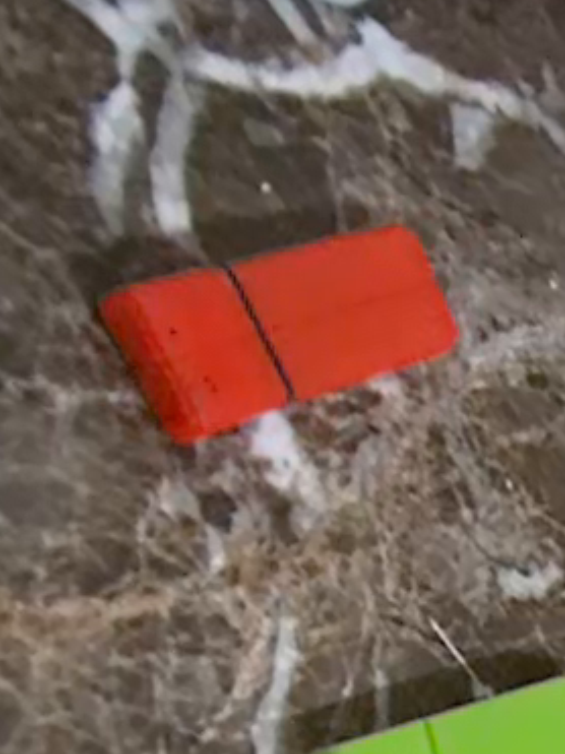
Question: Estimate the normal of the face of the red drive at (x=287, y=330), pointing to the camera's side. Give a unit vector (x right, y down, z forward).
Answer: x=0.61, y=-0.27, z=-0.75

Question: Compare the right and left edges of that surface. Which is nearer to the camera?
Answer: left

